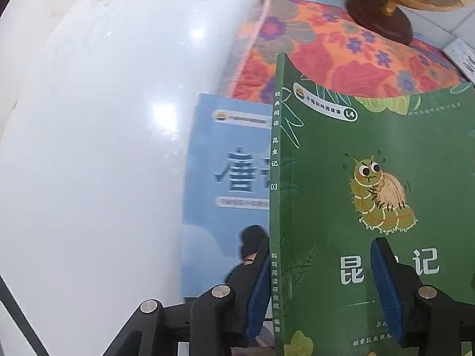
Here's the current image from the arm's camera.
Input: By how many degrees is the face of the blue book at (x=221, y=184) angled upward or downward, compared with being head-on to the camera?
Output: up by 15 degrees
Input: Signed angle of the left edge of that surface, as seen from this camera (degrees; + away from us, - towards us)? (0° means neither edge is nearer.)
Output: -4
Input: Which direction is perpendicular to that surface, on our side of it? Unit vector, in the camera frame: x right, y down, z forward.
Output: x=0.13, y=-0.28, z=-0.95
